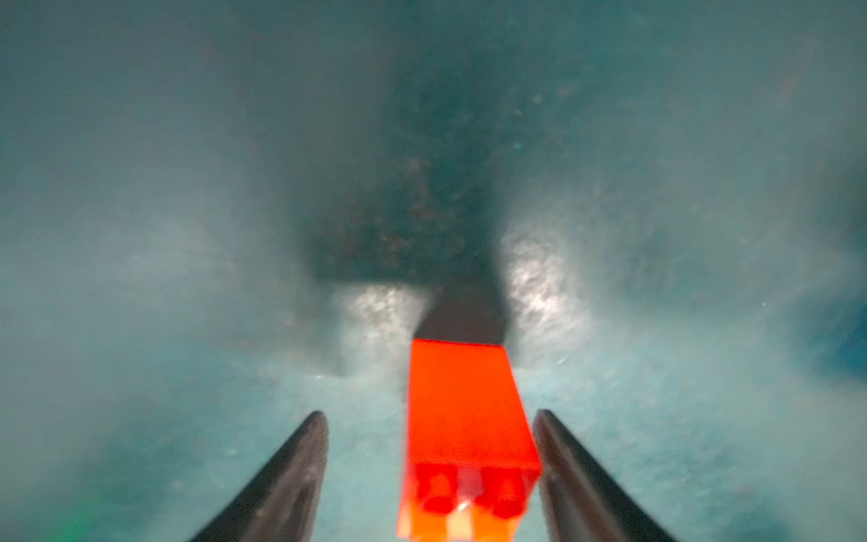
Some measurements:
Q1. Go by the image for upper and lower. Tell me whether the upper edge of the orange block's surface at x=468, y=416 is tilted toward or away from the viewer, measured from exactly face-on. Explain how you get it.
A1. Normal (right, down, forward): (0.12, -0.87, -0.49)
Result: Away.

